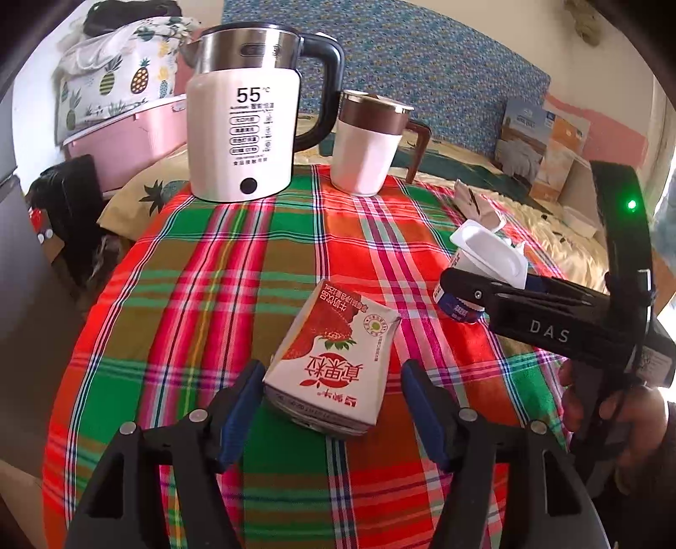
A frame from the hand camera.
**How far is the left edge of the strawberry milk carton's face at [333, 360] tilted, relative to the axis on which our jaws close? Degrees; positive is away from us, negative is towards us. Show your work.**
Normal (right, down, forward): [0.24, -0.73, -0.64]
Line between the fingertips: [1.00, 0.01, 0.02]
Result: -12

